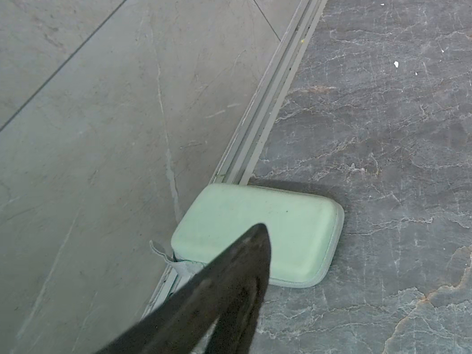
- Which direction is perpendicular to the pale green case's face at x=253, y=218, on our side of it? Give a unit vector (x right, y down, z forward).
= (-0.55, -0.44, -0.71)
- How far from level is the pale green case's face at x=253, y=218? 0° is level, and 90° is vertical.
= 9°
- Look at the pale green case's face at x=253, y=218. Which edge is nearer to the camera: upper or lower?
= lower
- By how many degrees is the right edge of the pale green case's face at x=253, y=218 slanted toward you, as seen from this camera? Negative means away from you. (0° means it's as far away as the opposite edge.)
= 34
